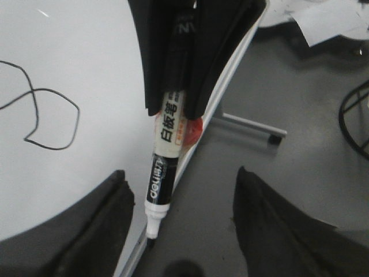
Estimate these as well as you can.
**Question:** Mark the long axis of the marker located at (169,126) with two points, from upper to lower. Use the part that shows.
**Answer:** (186,8) and (152,244)

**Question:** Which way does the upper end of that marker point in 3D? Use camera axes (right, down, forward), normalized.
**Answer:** [0.15, -0.93, -0.33]

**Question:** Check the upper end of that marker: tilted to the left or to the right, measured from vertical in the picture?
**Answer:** Right.

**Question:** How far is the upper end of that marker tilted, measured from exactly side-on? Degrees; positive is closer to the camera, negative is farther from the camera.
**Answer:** 20

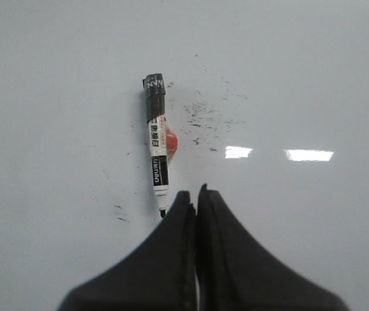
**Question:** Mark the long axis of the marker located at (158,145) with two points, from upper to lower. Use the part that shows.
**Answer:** (153,73) and (162,217)

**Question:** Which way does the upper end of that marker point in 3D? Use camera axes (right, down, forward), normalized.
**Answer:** [-0.07, -1.00, 0.02]

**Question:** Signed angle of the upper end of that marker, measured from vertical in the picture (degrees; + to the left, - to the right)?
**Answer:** 4

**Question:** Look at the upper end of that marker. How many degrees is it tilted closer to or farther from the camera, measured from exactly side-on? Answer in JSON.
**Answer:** {"direction": "farther", "degrees": 3}

